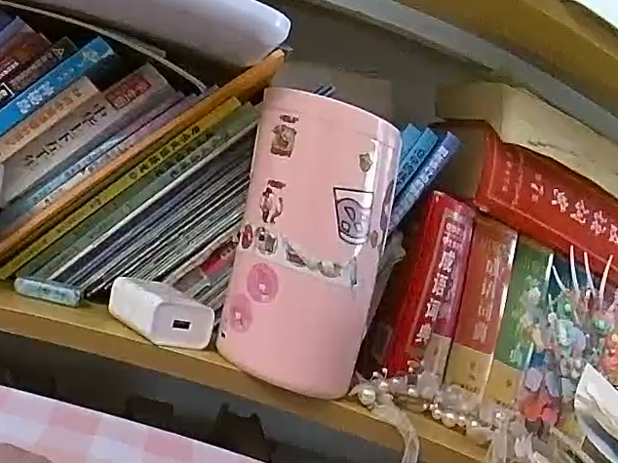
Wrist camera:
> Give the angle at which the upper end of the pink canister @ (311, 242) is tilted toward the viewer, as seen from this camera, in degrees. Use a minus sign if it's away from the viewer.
1
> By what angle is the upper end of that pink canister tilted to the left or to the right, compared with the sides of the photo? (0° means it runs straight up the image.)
right by 9 degrees
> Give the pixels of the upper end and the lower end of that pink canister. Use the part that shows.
(327, 97) and (282, 387)
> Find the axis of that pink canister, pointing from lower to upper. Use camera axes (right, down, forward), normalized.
[0.22, -0.98, 0.00]
